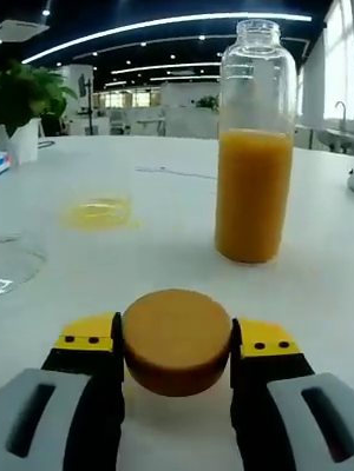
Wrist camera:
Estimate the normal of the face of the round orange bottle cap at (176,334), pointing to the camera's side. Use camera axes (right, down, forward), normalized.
x=0.02, y=-0.82, z=-0.57
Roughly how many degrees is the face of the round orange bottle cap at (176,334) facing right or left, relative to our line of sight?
1° right
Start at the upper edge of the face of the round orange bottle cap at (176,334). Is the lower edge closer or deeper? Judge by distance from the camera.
closer
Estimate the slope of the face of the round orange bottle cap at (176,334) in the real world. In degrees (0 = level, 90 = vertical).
5°
